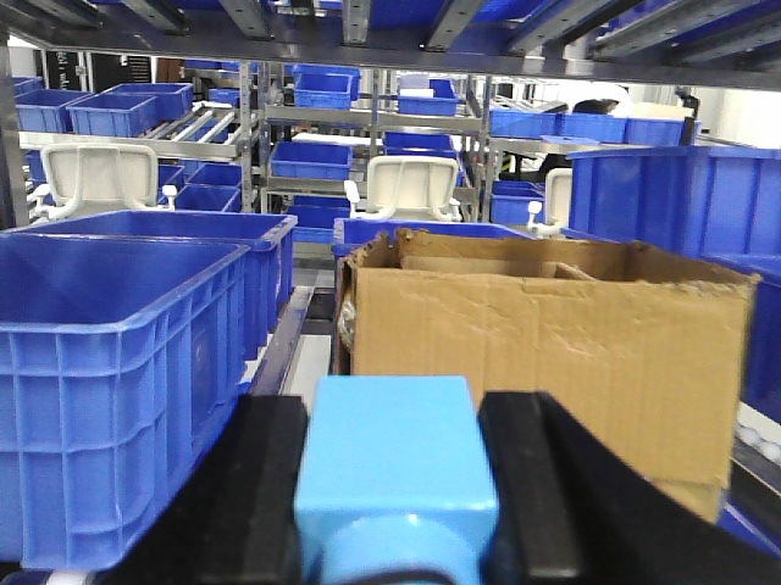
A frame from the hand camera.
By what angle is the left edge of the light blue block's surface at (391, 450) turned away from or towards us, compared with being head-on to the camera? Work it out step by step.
Normal (right, down, forward): x=0.03, y=-0.92, z=-0.39
Result: 3 deg towards us

